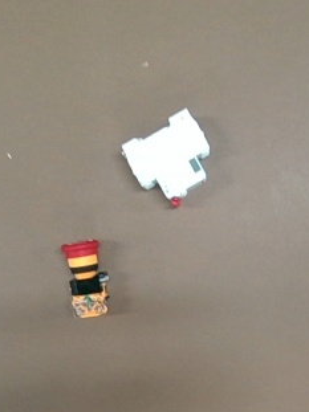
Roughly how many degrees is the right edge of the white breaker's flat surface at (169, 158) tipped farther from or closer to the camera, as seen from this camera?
closer by 3 degrees
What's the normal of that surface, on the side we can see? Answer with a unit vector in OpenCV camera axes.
[-0.08, -0.05, -1.00]
